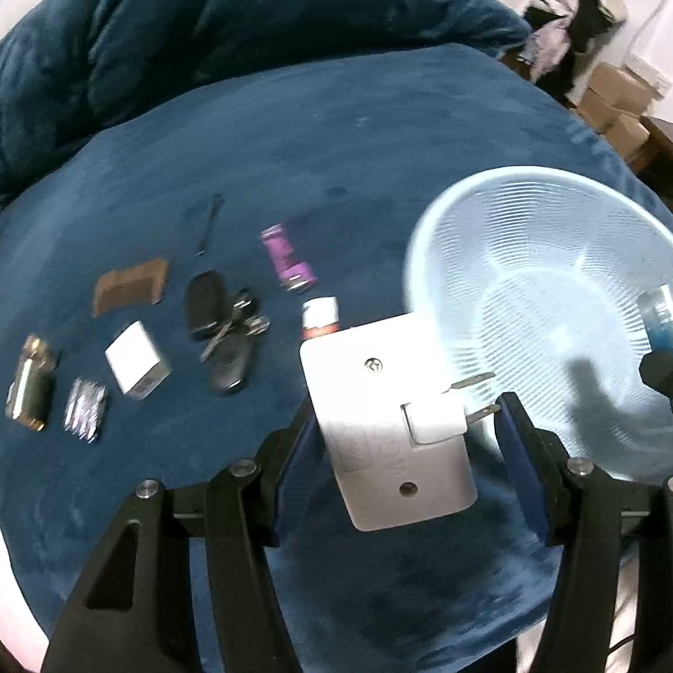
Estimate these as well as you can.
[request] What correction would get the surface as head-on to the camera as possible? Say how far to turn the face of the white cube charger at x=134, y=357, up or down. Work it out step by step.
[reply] Normal (right, down, forward): [-0.06, -0.36, -0.93]
Result: Turn it down by 22 deg.
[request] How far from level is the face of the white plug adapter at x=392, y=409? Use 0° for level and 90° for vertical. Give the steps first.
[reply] Normal (right, down, forward): [-0.15, -0.14, -0.98]
Up: [-0.09, -0.43, -0.90]
Result: 18 deg.
